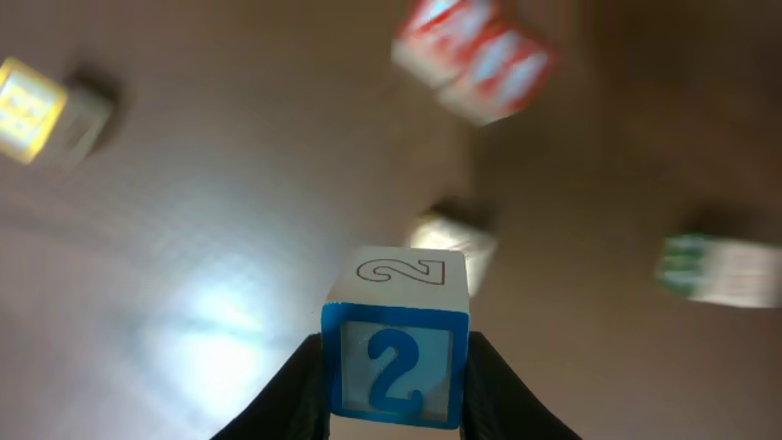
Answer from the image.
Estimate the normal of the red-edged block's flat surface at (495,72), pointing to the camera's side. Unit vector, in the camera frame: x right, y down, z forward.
[0.09, 0.04, -0.99]
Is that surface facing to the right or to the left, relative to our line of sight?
Right
